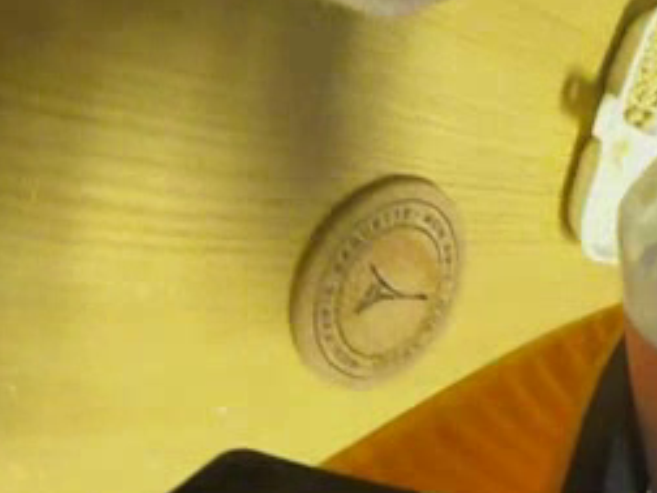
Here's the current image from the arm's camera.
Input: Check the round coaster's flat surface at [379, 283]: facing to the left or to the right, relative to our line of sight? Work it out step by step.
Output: Normal (right, down, forward): x=0.67, y=0.25, z=-0.70
Result: to the right
